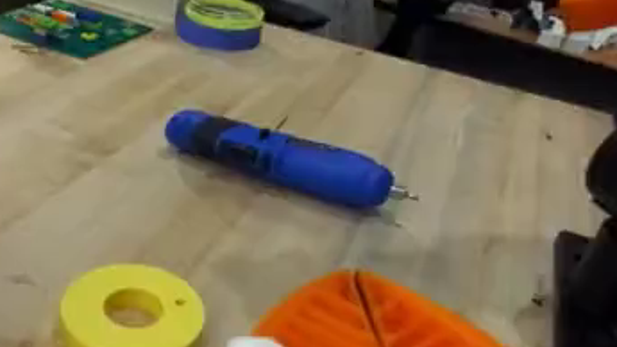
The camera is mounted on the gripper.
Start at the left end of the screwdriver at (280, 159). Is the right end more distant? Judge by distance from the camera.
No
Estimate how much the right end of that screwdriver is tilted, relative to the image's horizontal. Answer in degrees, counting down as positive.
16
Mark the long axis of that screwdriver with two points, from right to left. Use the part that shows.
(398, 194) and (164, 126)
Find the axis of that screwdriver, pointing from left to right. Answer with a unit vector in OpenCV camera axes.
(0.94, 0.29, -0.18)
